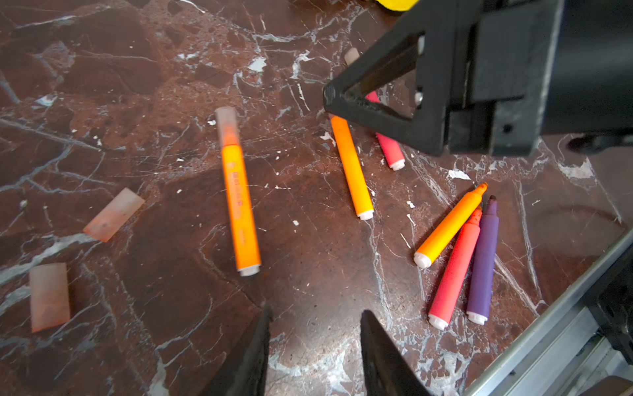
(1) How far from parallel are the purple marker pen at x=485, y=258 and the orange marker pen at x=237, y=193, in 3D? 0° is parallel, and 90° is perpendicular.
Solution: 39°
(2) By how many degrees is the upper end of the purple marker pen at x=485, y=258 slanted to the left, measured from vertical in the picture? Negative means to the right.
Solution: -8
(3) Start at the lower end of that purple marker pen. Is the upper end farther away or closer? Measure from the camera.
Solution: farther away
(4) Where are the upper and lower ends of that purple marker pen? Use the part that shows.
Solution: x=493, y=195 and x=476, y=323
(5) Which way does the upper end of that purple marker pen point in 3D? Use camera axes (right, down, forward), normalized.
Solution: [0.40, -0.85, 0.35]
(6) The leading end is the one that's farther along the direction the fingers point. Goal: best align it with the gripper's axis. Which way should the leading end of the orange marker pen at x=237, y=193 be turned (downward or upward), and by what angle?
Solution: turn it downward by 46°
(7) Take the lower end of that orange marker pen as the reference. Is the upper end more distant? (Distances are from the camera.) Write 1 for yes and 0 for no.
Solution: 1
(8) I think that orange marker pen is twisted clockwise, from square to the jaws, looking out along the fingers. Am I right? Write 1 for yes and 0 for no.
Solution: 0
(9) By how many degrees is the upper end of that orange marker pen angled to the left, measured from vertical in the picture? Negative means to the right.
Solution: 9
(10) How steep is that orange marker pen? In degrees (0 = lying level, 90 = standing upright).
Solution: 4°
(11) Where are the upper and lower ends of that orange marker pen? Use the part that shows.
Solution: x=224, y=106 and x=251, y=275
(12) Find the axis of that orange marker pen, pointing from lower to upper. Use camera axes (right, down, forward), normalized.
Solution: [-0.26, -0.92, 0.29]
